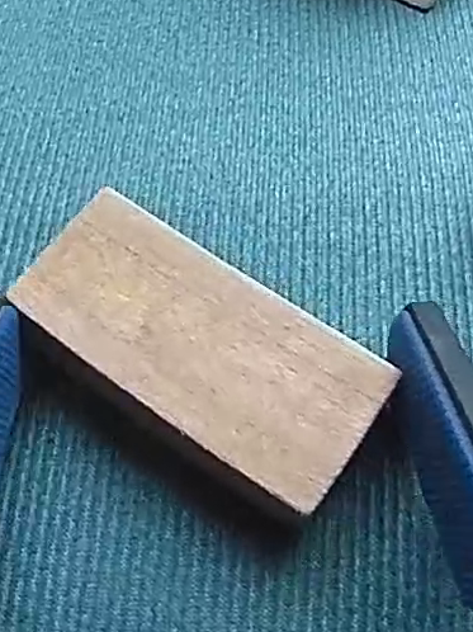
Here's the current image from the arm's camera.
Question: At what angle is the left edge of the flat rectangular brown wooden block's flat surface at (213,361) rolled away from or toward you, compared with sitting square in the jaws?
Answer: Away from me by 4°

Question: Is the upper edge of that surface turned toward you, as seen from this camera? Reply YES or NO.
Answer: NO

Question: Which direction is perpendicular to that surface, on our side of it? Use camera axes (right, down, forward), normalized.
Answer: (-0.01, -0.40, -0.92)

